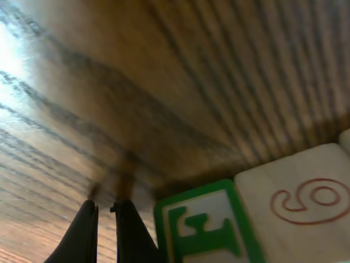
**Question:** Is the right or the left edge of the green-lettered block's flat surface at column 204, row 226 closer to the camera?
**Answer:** right

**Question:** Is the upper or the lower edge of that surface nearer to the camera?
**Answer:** lower

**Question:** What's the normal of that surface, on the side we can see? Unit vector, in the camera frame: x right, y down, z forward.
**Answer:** [-0.32, -0.56, -0.76]

